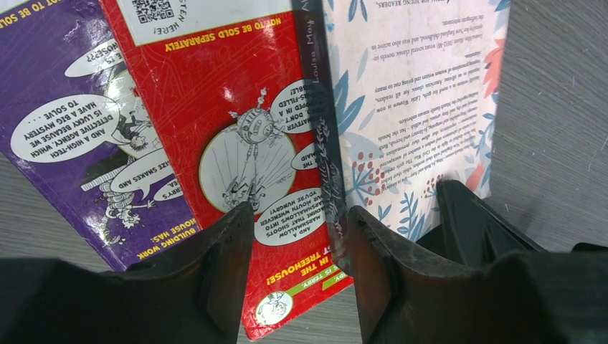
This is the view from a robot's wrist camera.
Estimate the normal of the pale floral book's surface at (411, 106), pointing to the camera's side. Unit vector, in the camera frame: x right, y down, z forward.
x=0.52, y=0.25, z=-0.82
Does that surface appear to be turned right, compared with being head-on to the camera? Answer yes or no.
yes
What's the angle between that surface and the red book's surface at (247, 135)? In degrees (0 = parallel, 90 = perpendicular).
12°
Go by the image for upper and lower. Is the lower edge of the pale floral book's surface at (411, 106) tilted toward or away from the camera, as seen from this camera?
away from the camera
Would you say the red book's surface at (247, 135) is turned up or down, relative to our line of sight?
down
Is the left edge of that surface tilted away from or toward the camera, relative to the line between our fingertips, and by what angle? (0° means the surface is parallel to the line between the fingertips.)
20° toward the camera
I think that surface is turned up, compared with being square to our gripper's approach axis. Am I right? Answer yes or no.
yes
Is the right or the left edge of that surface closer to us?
the left edge
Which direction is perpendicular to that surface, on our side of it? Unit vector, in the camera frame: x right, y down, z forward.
x=0.34, y=0.35, z=-0.87
